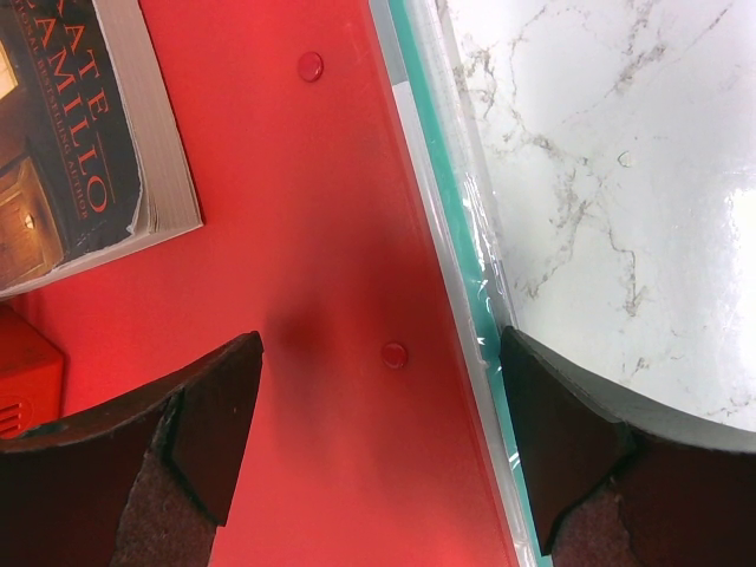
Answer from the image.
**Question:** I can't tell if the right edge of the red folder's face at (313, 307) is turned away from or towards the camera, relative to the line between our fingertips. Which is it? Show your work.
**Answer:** Normal (right, down, forward): [-0.35, 0.16, -0.92]
Line between the fingertips: [1.00, -0.01, -0.02]
Result: towards the camera

